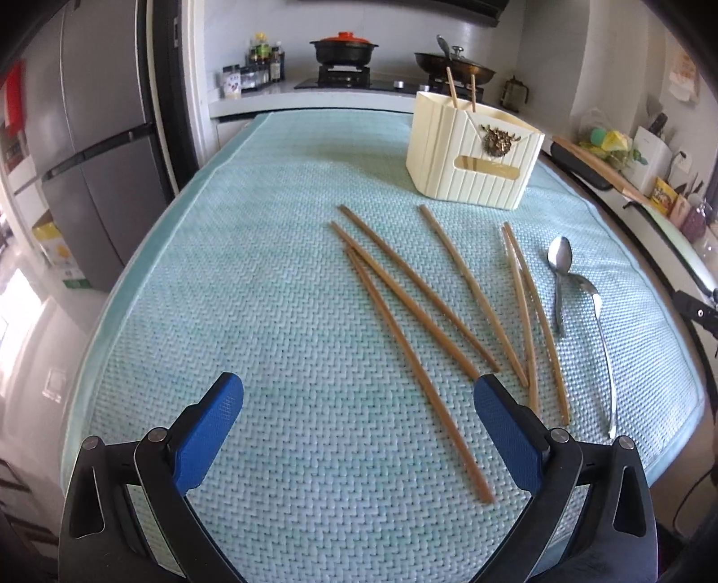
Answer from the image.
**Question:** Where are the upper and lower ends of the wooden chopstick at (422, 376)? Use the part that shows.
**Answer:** (347, 248) and (491, 502)

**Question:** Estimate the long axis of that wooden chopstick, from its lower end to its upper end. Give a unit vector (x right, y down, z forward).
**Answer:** [-0.39, -0.71, 0.59]

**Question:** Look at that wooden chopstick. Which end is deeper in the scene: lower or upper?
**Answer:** The upper end

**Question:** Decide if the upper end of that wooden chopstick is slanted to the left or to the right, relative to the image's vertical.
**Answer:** Left

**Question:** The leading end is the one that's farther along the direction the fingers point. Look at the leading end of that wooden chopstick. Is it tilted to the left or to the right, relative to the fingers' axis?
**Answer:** Left

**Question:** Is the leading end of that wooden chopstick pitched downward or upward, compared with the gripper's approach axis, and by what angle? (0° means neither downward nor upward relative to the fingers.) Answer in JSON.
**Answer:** {"direction": "up", "degrees": 36}

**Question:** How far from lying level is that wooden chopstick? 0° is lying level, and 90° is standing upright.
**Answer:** 0 degrees

